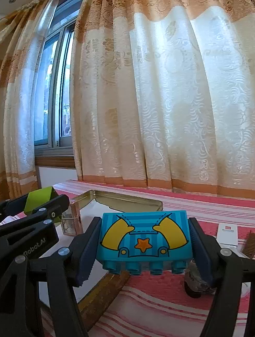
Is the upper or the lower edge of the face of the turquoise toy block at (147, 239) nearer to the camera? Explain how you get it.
Normal (right, down, forward): x=-0.14, y=-0.75, z=-0.65
Result: Lower
